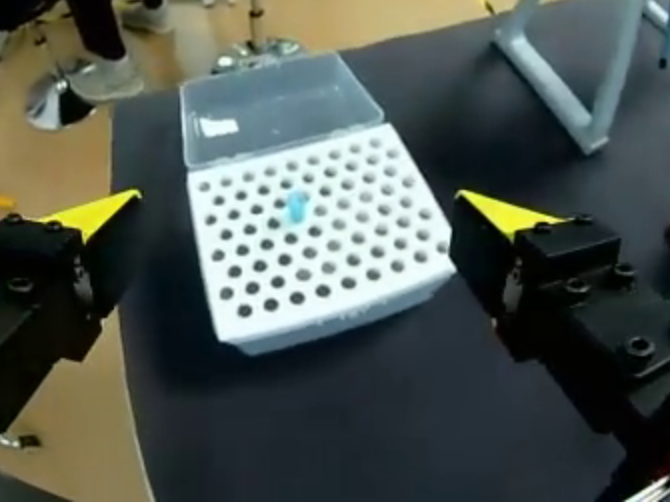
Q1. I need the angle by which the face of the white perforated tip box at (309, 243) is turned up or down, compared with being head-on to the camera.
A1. up by 25 degrees

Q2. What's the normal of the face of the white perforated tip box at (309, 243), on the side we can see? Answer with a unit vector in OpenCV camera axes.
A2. (0.06, -0.40, -0.91)

